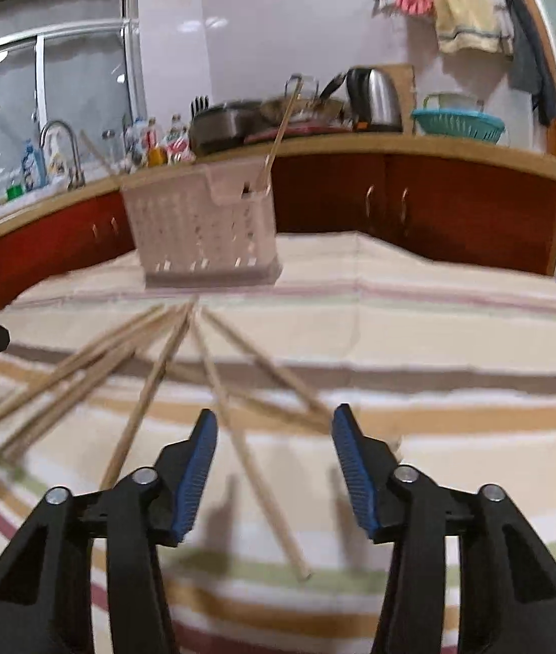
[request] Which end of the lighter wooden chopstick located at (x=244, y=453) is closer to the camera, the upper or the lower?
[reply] Lower.
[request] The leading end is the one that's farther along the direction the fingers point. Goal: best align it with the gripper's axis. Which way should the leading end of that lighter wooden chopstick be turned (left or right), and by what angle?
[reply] Turn it 23° right.
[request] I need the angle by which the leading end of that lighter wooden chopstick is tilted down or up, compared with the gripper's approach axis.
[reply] 16° up.
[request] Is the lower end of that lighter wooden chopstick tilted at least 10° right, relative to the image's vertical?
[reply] Yes.
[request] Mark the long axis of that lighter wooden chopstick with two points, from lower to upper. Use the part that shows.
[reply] (x=307, y=579) and (x=191, y=321)
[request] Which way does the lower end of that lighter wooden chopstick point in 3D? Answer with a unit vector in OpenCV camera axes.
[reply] [0.39, 0.45, -0.80]
